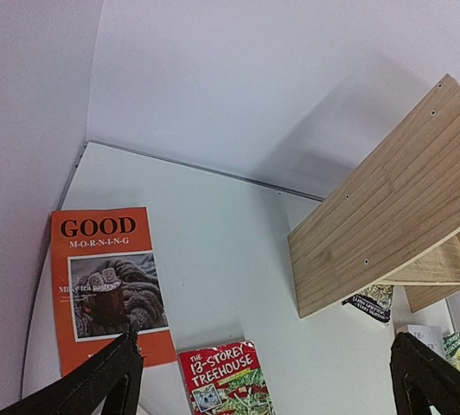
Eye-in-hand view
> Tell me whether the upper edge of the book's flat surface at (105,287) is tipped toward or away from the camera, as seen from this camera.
away from the camera
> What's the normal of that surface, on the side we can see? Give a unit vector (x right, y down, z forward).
x=0.33, y=-0.55, z=-0.77
